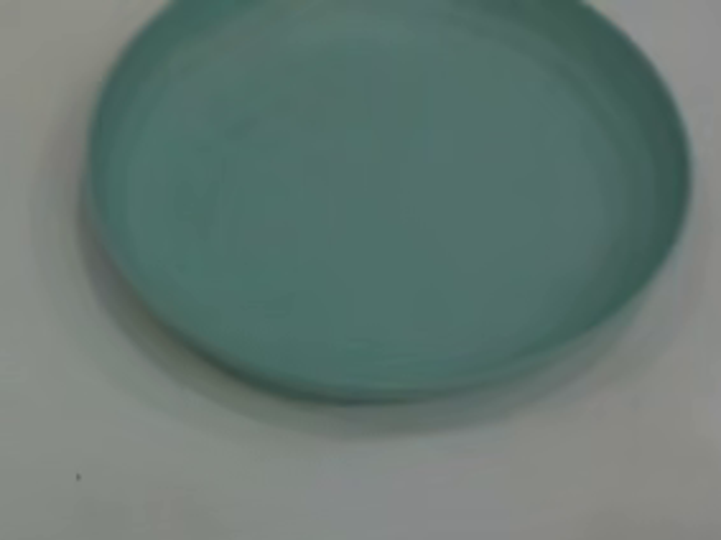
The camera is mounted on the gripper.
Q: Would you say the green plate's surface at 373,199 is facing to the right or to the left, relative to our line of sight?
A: right
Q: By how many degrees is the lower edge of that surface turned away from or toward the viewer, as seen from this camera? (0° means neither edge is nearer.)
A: toward by 42°
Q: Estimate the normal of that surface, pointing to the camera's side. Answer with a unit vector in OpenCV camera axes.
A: (0.13, -0.63, -0.76)
